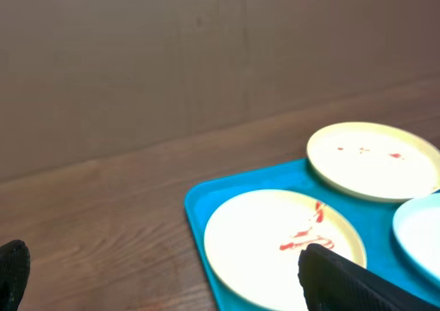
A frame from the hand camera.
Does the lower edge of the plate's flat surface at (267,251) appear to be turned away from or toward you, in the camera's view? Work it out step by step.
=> Normal (right, down, forward): [-0.04, -0.82, -0.57]
Result: toward
